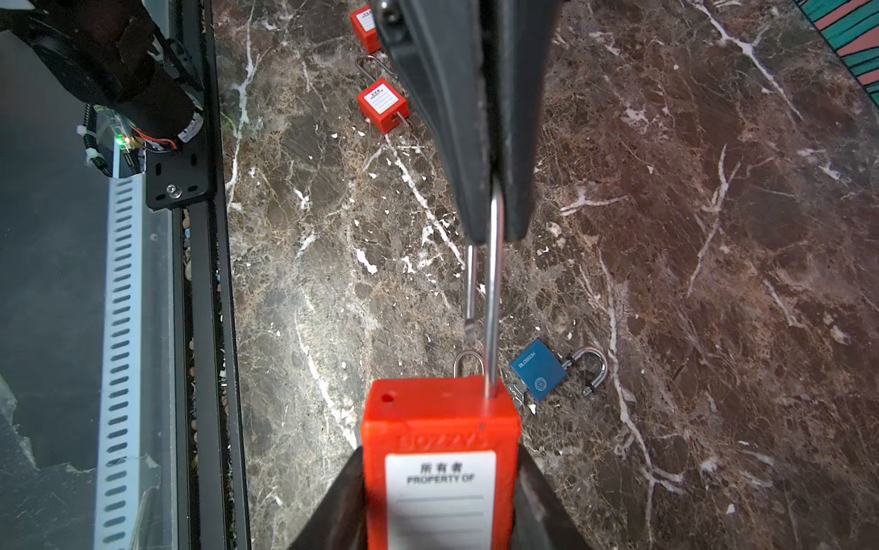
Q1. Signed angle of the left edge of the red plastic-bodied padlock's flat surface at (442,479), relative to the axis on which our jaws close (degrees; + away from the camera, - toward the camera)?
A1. -3

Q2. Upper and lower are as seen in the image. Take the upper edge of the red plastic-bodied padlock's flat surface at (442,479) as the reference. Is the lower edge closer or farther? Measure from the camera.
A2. Farther.

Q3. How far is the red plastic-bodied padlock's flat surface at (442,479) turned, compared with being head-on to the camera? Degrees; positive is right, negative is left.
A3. 6

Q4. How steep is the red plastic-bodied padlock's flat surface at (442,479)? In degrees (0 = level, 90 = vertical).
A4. 29 degrees.

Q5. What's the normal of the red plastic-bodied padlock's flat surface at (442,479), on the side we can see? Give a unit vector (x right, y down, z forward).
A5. [0.07, 0.20, -0.98]

